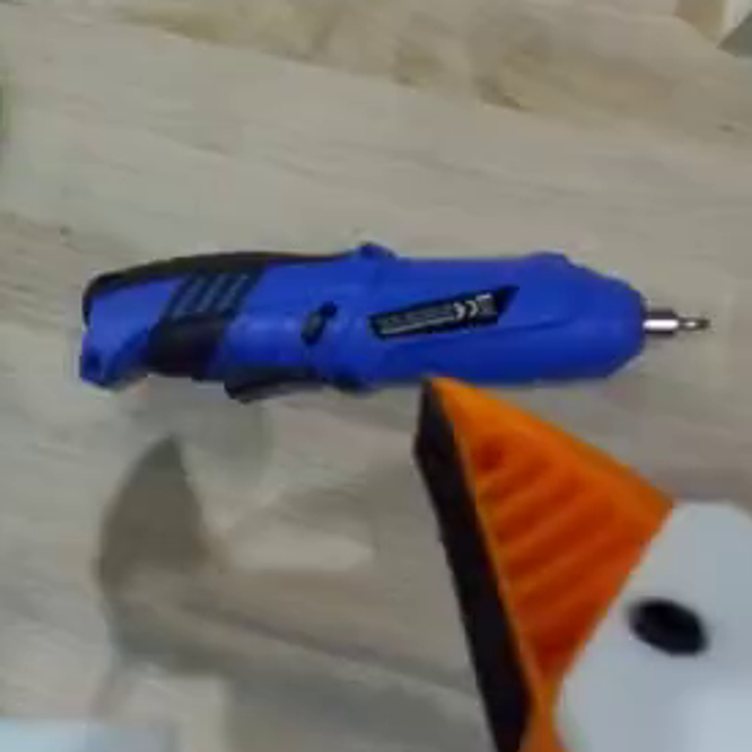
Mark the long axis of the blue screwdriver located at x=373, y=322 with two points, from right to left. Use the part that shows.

x=706, y=320 and x=79, y=324

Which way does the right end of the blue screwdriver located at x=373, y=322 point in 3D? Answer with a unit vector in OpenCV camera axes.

x=1.00, y=0.00, z=0.05

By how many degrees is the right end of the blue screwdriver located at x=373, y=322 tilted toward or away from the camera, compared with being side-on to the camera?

3 degrees away

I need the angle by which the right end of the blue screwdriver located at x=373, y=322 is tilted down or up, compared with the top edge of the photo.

0 degrees

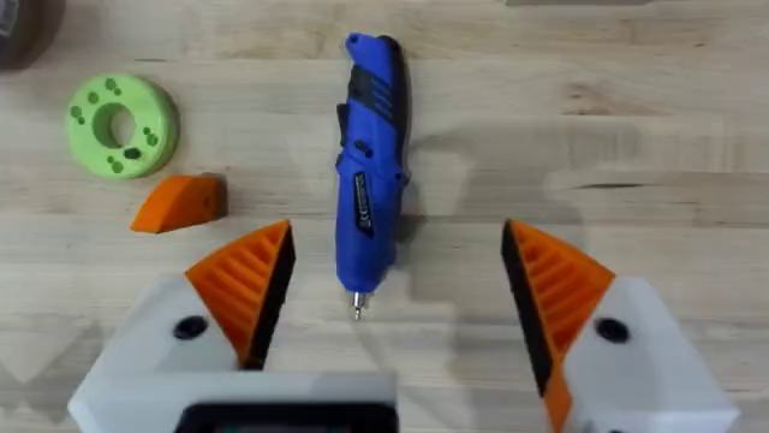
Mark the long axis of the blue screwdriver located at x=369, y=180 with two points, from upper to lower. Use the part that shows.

x=382, y=36 and x=356, y=319

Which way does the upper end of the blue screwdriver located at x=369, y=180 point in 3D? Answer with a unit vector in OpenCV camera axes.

x=0.09, y=-1.00, z=-0.04

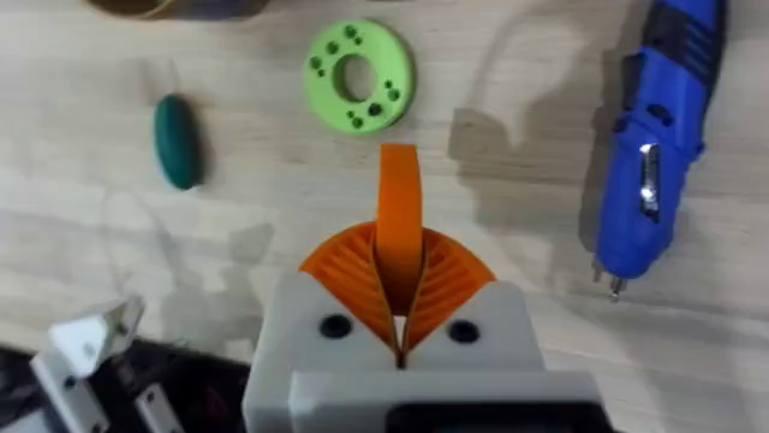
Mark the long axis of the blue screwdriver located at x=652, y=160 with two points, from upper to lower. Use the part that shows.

x=695, y=0 and x=614, y=299

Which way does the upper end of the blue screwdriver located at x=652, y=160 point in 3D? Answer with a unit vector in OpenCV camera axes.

x=0.11, y=-0.95, z=-0.28

